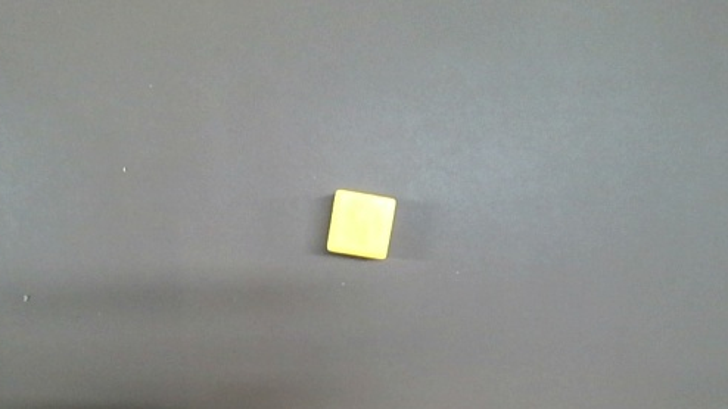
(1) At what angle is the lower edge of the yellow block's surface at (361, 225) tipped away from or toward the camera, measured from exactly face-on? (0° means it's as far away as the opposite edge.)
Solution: 1° toward the camera.
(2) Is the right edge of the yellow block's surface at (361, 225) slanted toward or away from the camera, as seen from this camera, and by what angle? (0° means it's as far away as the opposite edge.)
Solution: 2° away from the camera.
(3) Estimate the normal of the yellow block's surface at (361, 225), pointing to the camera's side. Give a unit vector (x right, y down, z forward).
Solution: (0.04, -0.05, -1.00)
